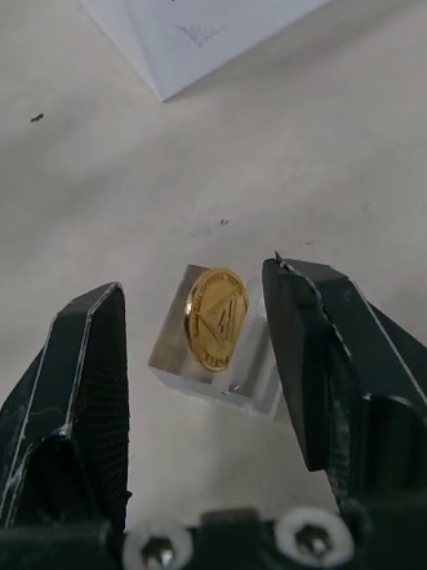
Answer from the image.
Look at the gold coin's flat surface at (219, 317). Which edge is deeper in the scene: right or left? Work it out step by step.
Normal (right, down, forward): (0.43, -0.11, -0.90)
Result: Right.
